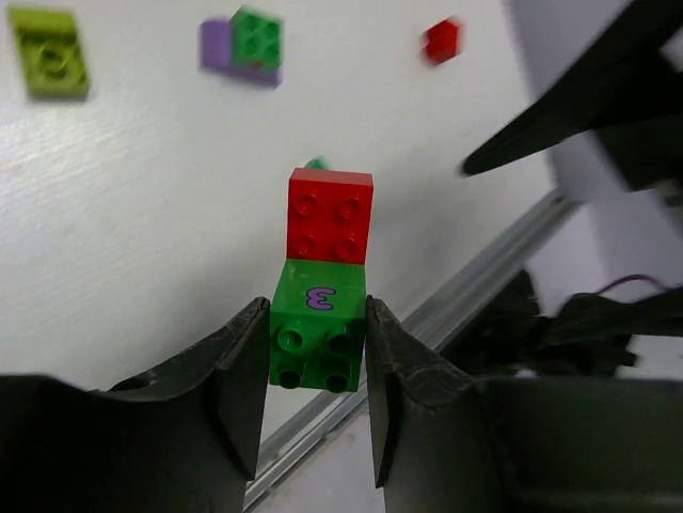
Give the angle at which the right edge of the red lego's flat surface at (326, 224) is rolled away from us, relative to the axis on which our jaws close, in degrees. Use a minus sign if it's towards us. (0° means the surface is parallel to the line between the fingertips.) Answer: 1
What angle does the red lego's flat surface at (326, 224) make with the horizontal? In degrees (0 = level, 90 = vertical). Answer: 39 degrees
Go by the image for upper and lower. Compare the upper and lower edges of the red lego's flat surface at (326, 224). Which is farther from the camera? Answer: lower
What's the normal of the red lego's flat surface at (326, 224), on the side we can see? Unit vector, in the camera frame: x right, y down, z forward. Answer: x=0.02, y=0.35, z=-0.94
